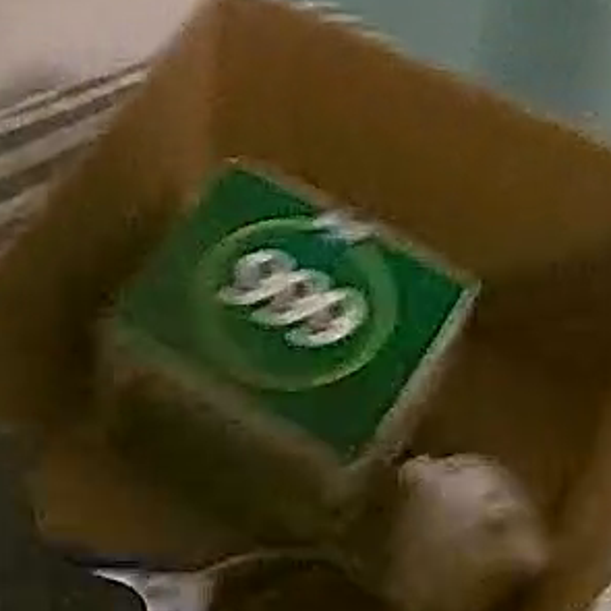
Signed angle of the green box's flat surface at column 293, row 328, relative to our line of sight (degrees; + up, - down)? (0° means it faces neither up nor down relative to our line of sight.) 33
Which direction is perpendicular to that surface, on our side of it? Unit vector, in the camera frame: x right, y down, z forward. (0.12, -0.55, -0.82)
